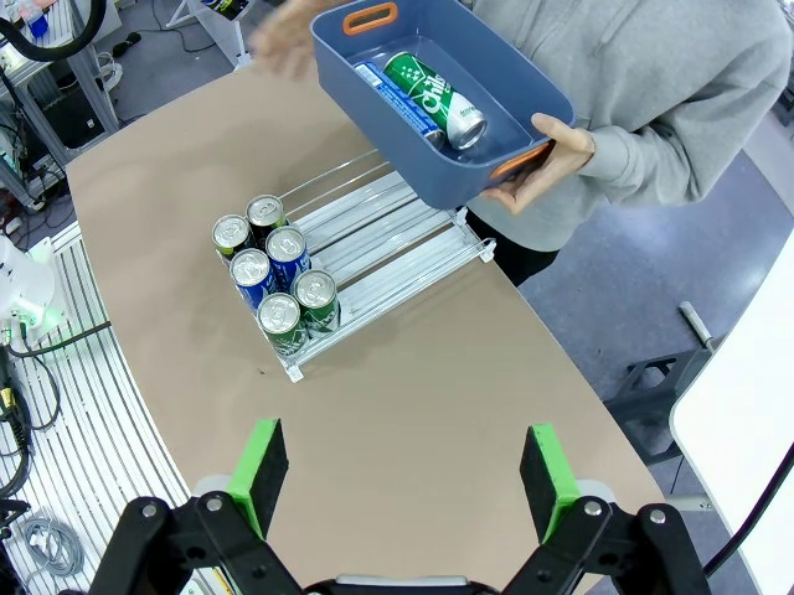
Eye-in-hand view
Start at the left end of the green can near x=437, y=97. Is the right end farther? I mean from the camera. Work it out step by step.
Ends: right x=480, y=138; left x=392, y=57
Axis, left to right (right, down, forward): x=0.63, y=0.76, z=-0.17
Result: No
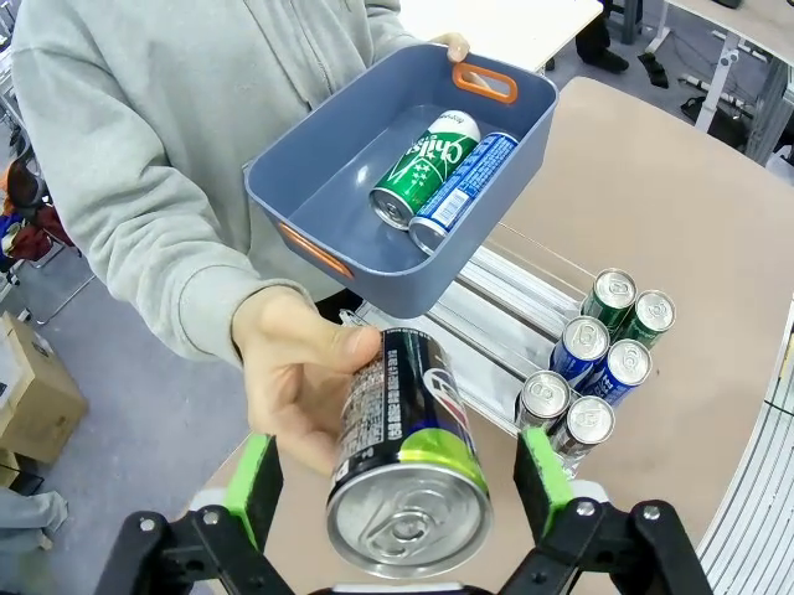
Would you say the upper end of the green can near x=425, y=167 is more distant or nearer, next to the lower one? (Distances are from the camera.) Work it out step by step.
Ends: upper x=471, y=118; lower x=379, y=216
Axis, lower to upper (right, down, forward): x=0.60, y=-0.74, z=0.29
Result: More distant
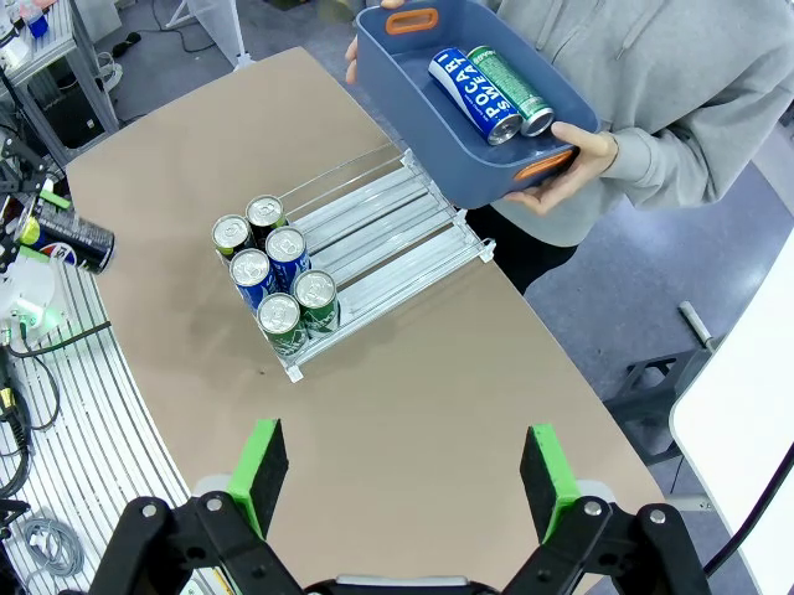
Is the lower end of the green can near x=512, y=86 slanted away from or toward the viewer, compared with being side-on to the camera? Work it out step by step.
Ends: lower x=548, y=127; upper x=475, y=47
Axis, upper to lower (right, down, forward): x=0.48, y=0.84, z=-0.25
Result: Toward the viewer
